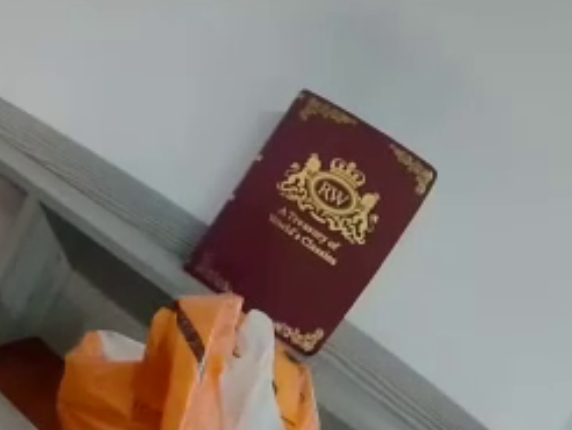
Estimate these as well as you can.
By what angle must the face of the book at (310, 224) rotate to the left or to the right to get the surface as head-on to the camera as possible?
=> turn it 4 degrees to the left
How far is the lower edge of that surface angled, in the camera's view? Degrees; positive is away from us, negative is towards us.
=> -8
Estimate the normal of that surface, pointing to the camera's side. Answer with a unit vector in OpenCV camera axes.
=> [0.01, -0.16, -0.99]
